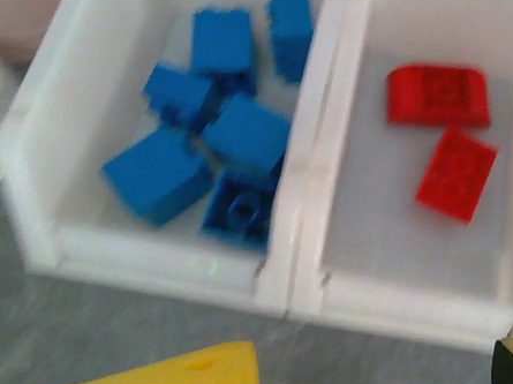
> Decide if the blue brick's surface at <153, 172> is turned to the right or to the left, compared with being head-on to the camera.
left
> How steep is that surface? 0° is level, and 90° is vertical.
2 degrees
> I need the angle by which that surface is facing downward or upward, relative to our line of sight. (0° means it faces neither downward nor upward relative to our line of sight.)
up by 20 degrees
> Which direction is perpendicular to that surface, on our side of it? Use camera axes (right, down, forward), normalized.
x=-0.13, y=-0.29, z=-0.95
